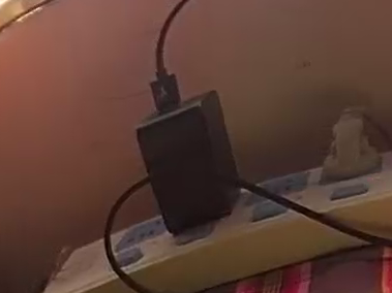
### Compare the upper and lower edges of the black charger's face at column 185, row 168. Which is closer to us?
upper

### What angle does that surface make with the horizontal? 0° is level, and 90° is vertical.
89 degrees

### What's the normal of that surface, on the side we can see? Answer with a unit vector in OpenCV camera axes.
[-0.08, 0.24, -0.97]

